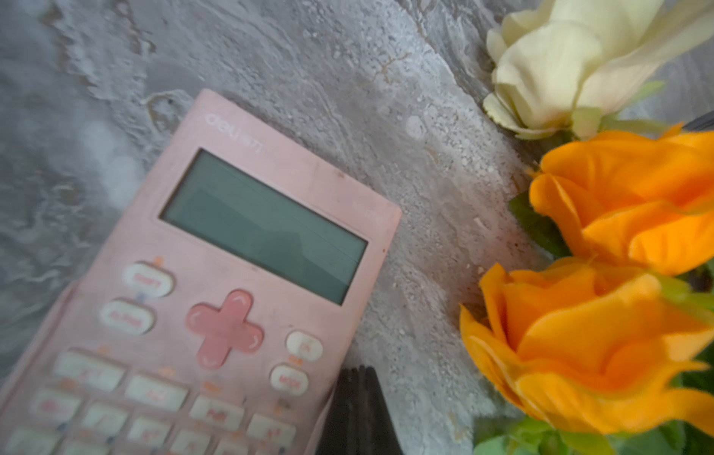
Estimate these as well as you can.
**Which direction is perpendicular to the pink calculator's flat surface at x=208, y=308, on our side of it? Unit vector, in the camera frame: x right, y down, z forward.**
[0.27, -0.15, -0.95]

